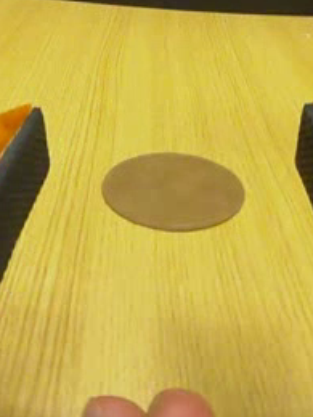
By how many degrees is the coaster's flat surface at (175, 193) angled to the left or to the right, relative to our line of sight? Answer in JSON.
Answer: {"direction": "right", "degrees": 6}
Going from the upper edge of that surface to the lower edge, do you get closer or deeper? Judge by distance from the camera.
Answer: closer
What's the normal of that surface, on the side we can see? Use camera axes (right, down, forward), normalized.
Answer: x=0.05, y=-0.70, z=-0.71
